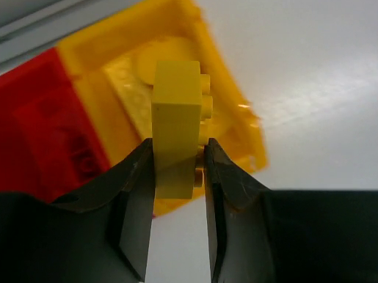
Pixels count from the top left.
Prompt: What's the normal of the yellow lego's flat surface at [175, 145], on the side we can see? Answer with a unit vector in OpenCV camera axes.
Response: [0.03, 0.72, -0.70]

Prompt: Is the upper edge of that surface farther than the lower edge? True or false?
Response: False

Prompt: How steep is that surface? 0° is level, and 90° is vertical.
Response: 40°

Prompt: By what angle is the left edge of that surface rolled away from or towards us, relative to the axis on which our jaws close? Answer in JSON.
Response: {"direction": "towards", "degrees": 2}

